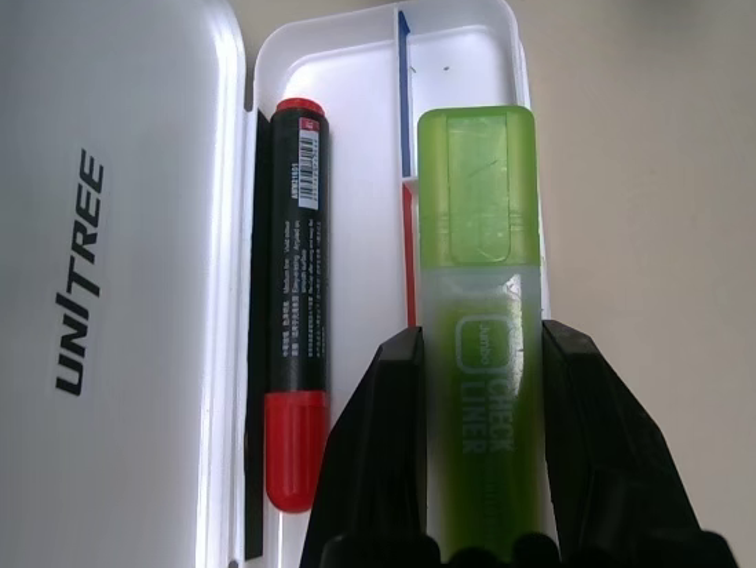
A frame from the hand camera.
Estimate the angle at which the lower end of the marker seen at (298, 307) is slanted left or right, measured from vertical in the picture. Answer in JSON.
{"direction": "none", "degrees": 0}
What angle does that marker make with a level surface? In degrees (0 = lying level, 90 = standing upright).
1°
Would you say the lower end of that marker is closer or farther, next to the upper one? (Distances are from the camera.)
closer
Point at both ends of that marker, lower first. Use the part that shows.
(298, 512) and (300, 98)
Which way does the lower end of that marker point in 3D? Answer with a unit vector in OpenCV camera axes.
(0.02, 0.96, -0.27)
